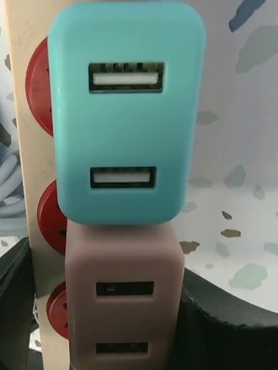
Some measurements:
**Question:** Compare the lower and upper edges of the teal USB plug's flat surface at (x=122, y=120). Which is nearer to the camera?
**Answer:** the upper edge

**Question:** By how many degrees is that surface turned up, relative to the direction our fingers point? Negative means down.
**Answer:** 23

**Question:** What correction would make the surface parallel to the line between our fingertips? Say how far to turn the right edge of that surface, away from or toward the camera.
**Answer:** turn it away from the camera by 3 degrees

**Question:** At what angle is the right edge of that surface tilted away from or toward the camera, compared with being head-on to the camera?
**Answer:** away from the camera by 1 degree

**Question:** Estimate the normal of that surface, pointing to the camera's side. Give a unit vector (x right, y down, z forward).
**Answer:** x=0.06, y=0.40, z=-0.92

